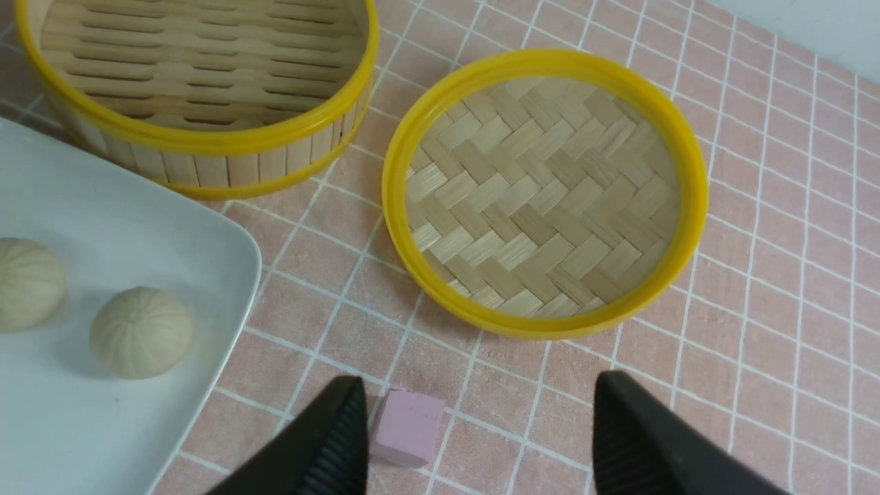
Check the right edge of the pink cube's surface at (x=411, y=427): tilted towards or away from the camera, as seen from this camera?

Away

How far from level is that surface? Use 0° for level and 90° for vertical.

1 deg

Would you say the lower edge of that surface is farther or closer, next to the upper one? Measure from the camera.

Closer

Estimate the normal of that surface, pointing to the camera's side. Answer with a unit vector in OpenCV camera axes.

[0.22, -0.45, -0.86]

